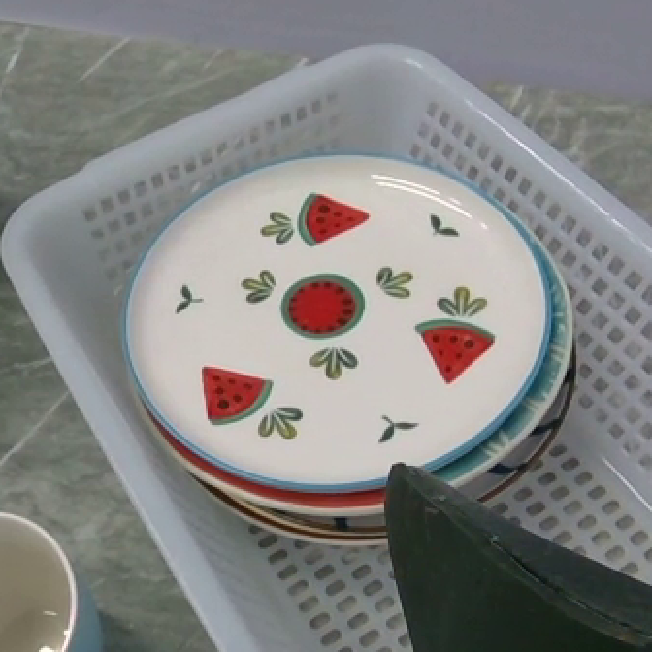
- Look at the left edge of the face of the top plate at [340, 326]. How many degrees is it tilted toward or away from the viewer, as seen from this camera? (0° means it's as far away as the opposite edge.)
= 2 degrees away from the viewer.
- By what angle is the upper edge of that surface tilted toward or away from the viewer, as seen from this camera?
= 36 degrees away from the viewer.
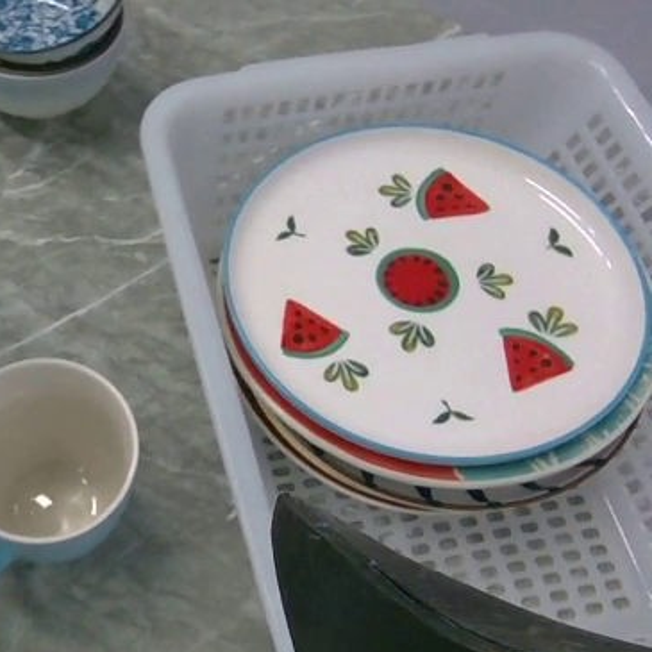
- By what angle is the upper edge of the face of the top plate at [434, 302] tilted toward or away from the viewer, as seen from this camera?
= 36 degrees away from the viewer.
